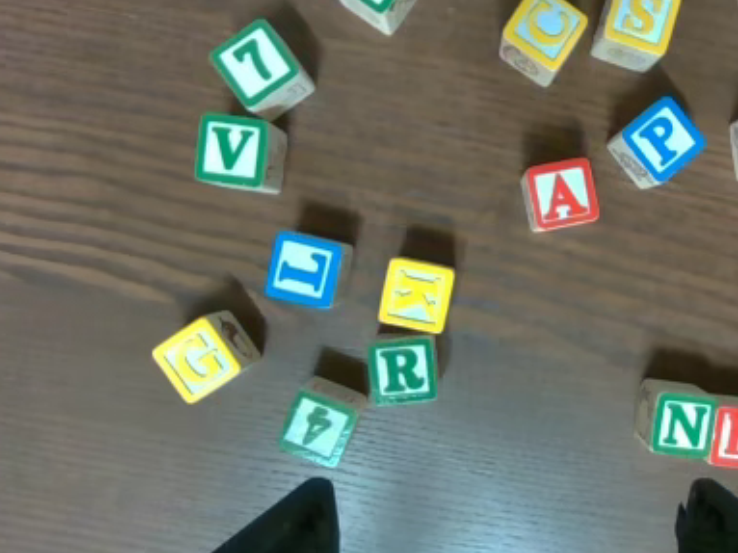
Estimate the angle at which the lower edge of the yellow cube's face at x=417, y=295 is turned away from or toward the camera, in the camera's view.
4 degrees away
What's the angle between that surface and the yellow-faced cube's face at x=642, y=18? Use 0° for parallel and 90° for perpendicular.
1 degree
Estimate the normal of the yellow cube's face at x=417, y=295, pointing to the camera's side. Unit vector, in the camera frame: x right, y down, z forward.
x=-0.16, y=0.03, z=-0.99
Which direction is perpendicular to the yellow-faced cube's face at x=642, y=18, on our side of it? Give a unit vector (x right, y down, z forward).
x=-0.15, y=0.05, z=-0.99
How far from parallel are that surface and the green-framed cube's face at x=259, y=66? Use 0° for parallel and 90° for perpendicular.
1 degree
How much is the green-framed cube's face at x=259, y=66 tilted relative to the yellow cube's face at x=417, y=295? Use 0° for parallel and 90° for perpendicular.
1 degree
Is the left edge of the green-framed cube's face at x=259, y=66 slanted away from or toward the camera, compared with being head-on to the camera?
away
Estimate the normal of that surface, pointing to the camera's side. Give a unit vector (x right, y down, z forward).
x=-0.16, y=0.05, z=-0.99
